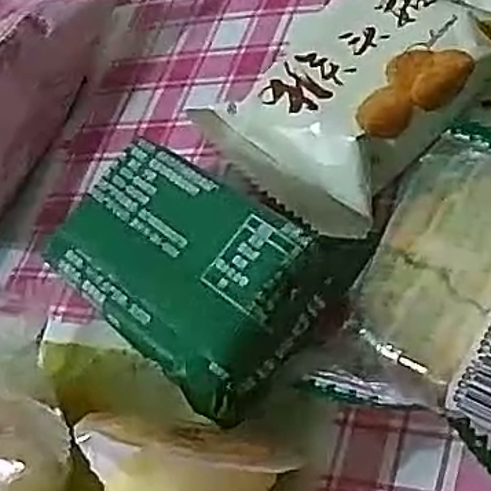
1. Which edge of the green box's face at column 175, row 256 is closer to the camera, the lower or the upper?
lower
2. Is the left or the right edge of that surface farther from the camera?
left
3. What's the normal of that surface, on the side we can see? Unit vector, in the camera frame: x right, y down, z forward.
x=-0.43, y=-0.45, z=-0.78
